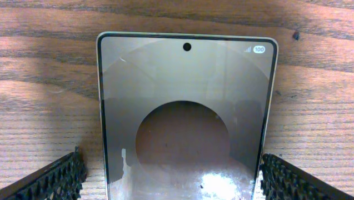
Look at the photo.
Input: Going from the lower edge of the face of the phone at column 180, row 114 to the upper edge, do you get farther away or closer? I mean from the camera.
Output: closer
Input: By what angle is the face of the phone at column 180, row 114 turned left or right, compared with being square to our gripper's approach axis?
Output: right by 2°
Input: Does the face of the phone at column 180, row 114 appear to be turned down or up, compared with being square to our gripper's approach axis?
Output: up
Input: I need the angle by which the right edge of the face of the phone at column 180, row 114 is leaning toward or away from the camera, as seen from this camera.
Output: away by 3°
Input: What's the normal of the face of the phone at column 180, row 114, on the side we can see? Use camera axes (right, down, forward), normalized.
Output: x=0.03, y=0.21, z=-0.98
